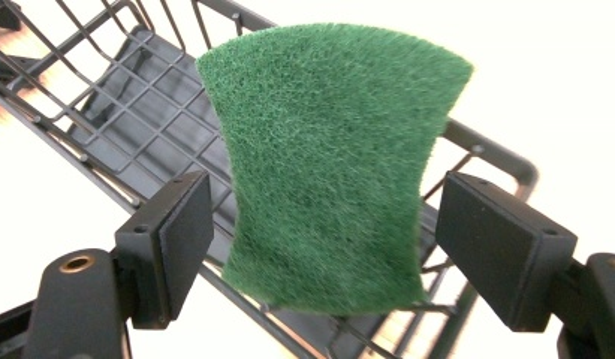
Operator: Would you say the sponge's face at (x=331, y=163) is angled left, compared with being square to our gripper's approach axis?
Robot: yes
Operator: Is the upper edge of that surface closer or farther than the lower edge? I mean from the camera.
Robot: closer
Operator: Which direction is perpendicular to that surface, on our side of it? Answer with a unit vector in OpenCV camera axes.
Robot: [-0.11, 0.26, -0.96]
